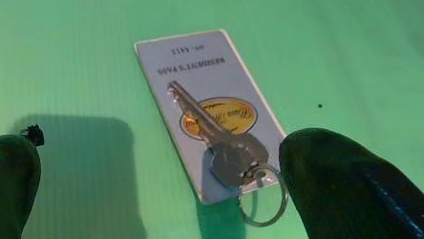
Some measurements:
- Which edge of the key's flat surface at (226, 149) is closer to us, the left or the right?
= Left
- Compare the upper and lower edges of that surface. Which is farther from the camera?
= Upper
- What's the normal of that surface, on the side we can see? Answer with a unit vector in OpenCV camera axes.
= x=0.34, y=-0.46, z=-0.82
